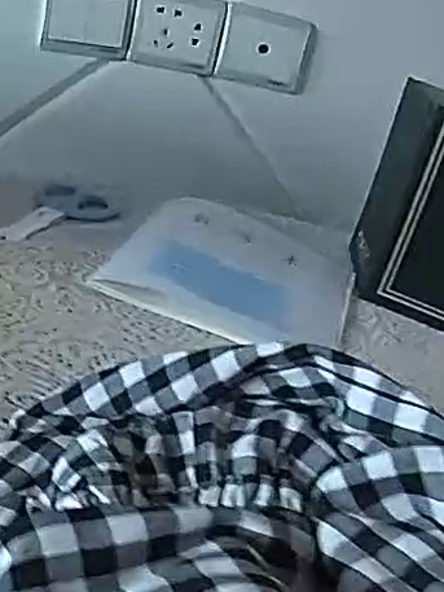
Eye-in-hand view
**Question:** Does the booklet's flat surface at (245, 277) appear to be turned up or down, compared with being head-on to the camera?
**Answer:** Up

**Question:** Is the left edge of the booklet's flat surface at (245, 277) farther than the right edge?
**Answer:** No

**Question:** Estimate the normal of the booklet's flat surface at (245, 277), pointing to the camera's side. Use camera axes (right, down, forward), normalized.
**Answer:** (0.30, -0.82, -0.49)

